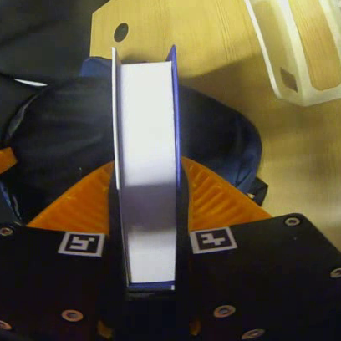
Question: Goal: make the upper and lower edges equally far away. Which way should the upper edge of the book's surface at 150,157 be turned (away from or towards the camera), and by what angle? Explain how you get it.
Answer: Normal (right, down, forward): (0.08, 0.17, -0.98)
Result: Turn it 6 degrees away from the camera

